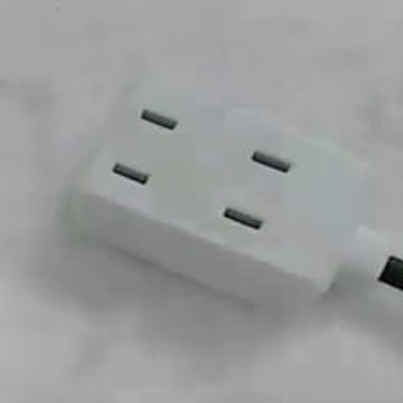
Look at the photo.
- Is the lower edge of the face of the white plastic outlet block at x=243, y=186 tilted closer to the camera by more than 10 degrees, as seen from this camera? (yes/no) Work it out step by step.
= Normal (right, down, forward): x=0.10, y=-0.36, z=-0.93
Result: yes
